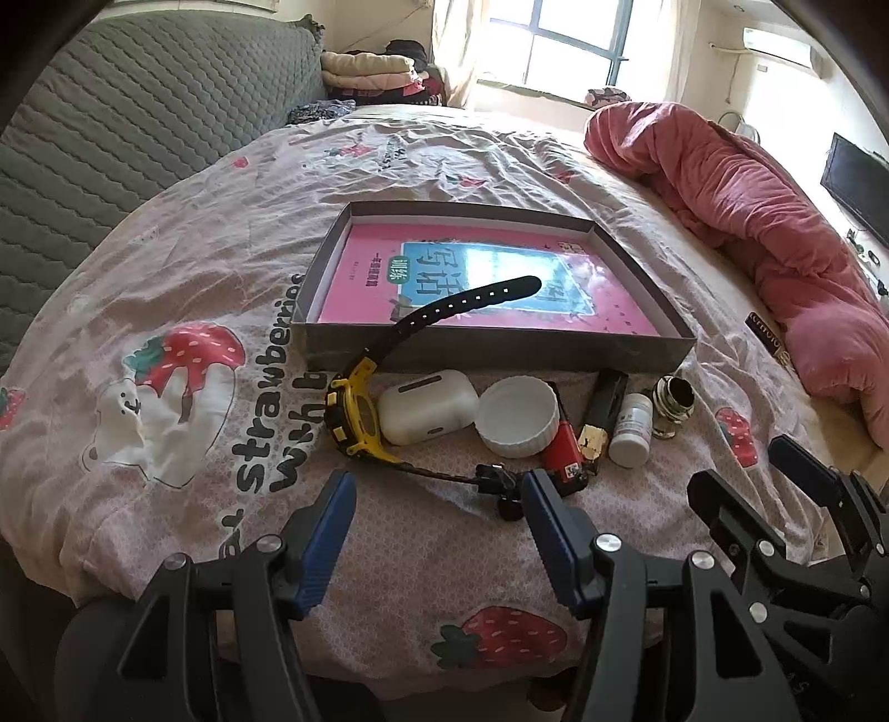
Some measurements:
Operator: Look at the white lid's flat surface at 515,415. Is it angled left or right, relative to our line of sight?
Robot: Left
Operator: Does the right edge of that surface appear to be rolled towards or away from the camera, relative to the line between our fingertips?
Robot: Towards the camera
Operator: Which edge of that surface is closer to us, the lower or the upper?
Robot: The lower edge
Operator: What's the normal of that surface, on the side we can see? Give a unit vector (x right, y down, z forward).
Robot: (-0.35, -0.67, -0.65)
